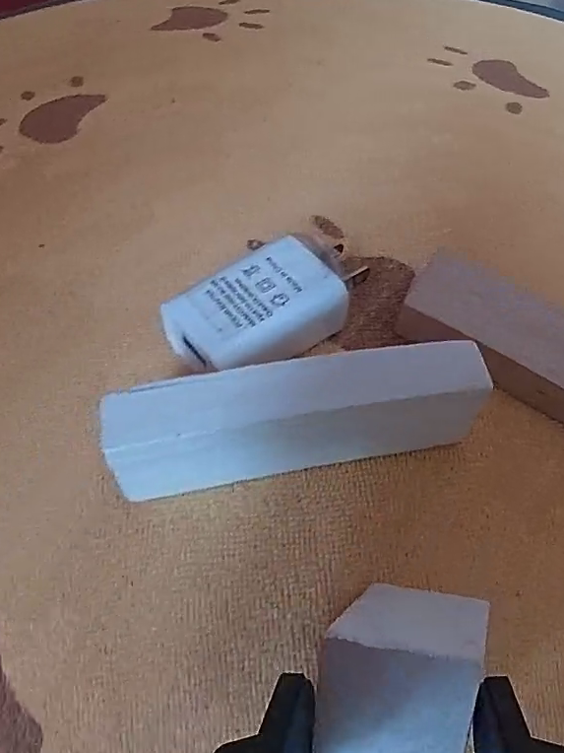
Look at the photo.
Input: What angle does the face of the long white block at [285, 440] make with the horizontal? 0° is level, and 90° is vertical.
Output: 88°
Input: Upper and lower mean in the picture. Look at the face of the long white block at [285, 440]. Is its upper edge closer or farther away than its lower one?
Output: Closer
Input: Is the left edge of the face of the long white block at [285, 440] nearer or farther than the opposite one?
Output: Nearer
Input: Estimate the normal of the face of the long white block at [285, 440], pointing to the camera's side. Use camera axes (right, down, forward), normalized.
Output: x=0.19, y=0.80, z=-0.57
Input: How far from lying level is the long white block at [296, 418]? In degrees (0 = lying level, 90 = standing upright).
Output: 2°
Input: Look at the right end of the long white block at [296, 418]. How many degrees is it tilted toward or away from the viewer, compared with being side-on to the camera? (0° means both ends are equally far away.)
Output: 8° away from the viewer
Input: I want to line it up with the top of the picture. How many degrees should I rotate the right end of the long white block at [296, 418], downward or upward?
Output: Turn it 10° downward
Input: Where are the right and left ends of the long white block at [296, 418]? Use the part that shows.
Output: [492, 386] and [102, 458]
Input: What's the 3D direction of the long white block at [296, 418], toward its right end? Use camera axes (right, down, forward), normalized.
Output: x=0.98, y=-0.16, z=0.11
